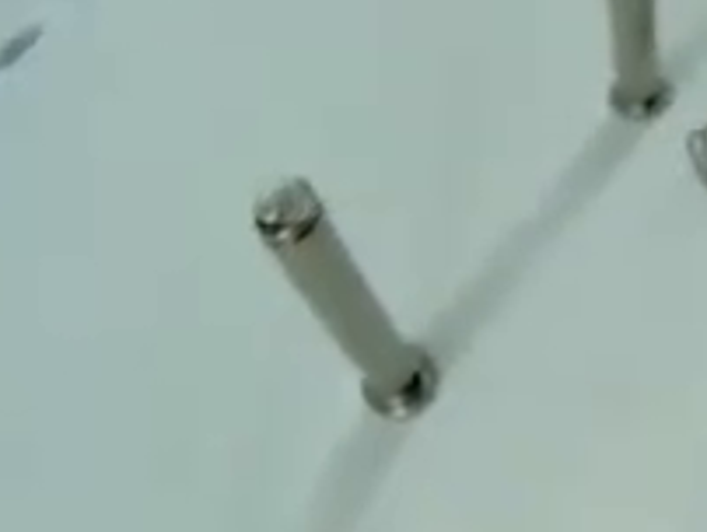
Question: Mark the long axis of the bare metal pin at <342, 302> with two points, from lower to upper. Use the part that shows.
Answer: <421, 408> and <271, 190>

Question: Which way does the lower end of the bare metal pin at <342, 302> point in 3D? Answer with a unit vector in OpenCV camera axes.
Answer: (0.38, 0.58, 0.72)

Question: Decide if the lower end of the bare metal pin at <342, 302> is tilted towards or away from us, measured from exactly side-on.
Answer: away

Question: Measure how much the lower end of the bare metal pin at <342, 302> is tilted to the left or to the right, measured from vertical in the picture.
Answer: right by 34 degrees

